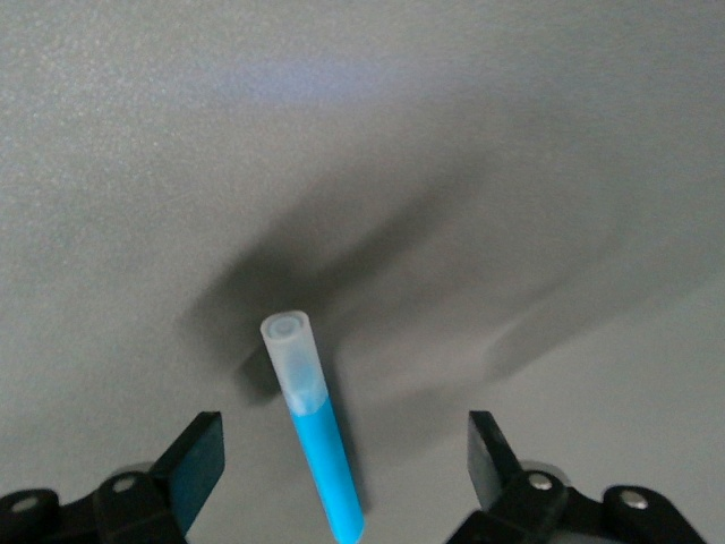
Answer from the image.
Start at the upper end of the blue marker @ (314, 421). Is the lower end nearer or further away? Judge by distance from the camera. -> Further away
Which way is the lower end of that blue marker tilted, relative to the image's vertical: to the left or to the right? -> Right
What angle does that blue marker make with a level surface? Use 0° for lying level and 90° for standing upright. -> 1°
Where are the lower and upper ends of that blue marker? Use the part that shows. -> (353, 543) and (280, 313)
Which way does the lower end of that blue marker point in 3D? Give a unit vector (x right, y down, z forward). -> x=0.14, y=0.83, z=0.54
